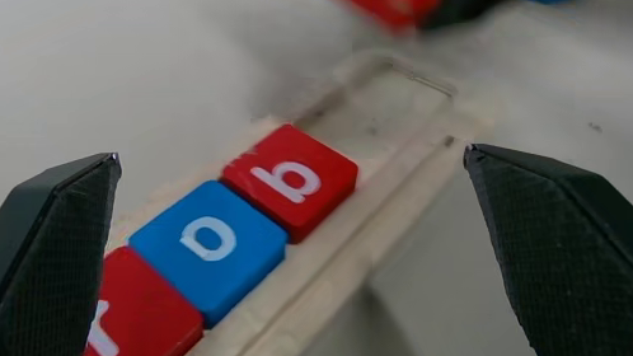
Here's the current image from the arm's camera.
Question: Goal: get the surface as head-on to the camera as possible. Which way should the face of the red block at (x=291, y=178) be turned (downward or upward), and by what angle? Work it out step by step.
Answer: Normal (right, down, forward): x=0.11, y=-0.68, z=-0.73
Result: turn it 43° downward

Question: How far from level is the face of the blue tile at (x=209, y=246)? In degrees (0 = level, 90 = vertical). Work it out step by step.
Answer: Normal (right, down, forward): x=0.09, y=-0.66, z=-0.75
Up: x=0.11, y=-0.69, z=-0.71
Result: 3°

